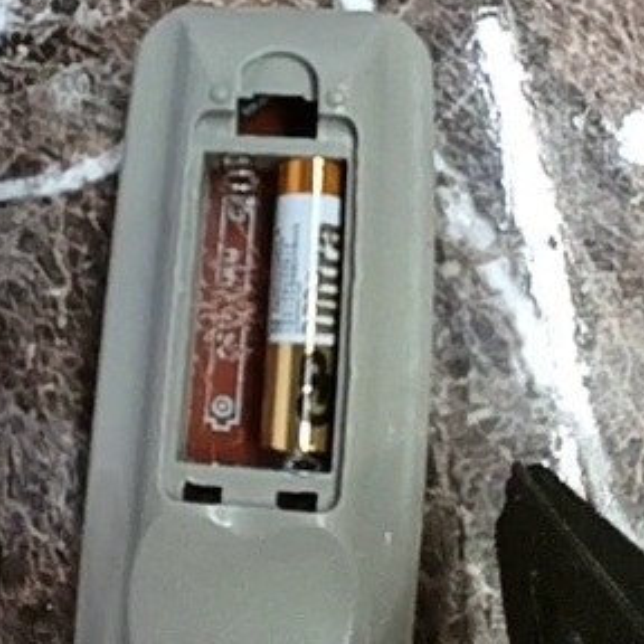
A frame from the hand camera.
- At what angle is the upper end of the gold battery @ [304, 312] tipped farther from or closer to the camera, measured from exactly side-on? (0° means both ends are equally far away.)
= farther by 6 degrees
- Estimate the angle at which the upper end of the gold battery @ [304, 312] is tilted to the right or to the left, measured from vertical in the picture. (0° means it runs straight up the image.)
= right by 2 degrees
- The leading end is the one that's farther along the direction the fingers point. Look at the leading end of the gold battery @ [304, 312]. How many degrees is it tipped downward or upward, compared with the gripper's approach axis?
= up by 45 degrees
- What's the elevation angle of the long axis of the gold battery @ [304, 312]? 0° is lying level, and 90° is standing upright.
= 1 degree
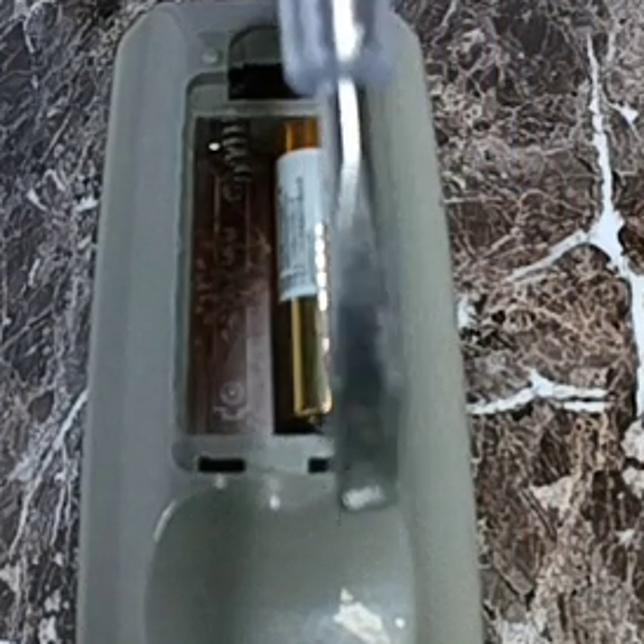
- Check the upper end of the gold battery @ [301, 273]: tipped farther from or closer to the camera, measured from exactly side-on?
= farther
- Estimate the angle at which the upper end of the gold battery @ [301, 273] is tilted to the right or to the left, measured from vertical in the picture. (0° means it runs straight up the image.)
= 0 degrees
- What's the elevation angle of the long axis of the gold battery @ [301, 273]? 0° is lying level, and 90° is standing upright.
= 1 degree
